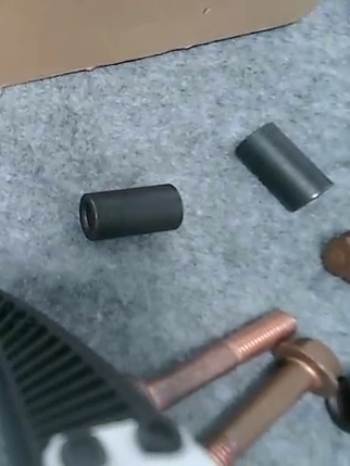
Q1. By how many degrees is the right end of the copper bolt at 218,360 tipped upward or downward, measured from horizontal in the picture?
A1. 31° upward

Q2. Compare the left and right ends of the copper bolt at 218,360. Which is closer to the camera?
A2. the left end

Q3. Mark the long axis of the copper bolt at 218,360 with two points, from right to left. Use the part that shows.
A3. 292,316 and 149,401

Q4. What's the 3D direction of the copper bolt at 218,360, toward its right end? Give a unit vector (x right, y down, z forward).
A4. (0.73, -0.36, 0.58)

